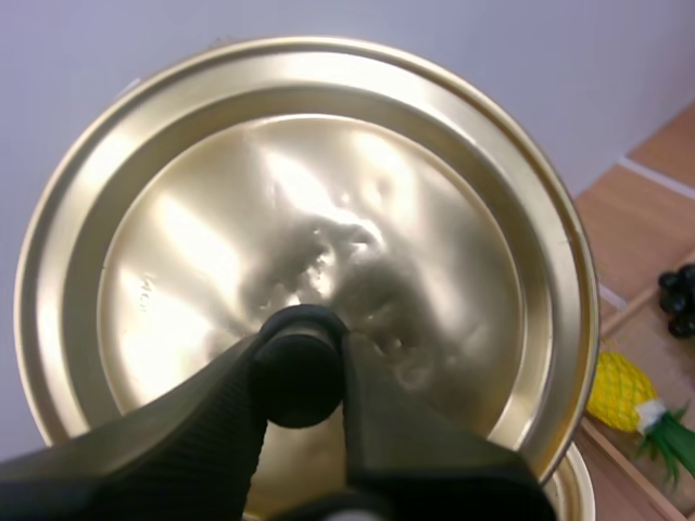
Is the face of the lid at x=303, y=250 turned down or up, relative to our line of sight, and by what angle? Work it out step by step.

Normal (right, down, forward): x=0.01, y=0.05, z=-1.00
Result: Down by 1°

